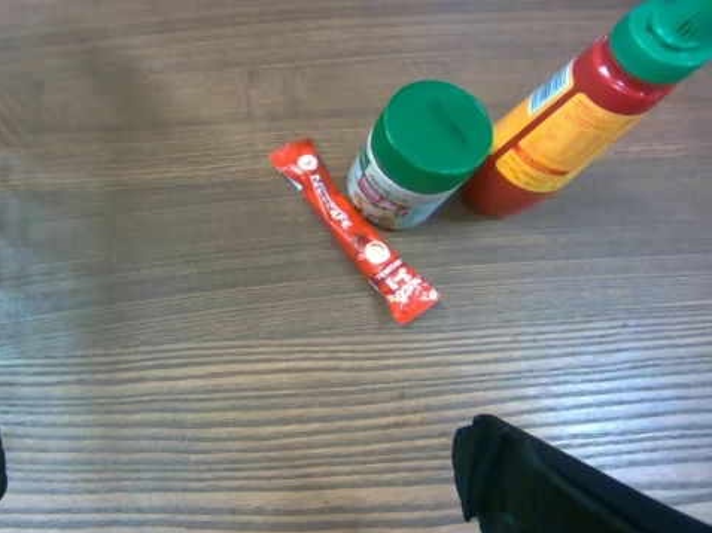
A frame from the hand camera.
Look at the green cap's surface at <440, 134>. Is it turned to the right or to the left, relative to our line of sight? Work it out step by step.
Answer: Normal (right, down, forward): x=0.22, y=-0.27, z=-0.94
Result: right
